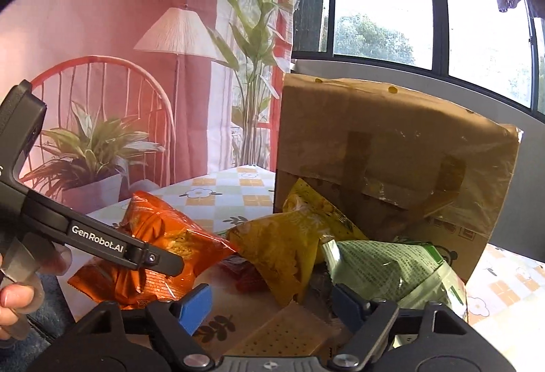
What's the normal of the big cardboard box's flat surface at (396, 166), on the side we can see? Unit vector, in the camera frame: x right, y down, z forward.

[-0.58, 0.25, -0.78]

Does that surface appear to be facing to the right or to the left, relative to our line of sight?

to the left

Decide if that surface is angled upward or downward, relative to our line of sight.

downward

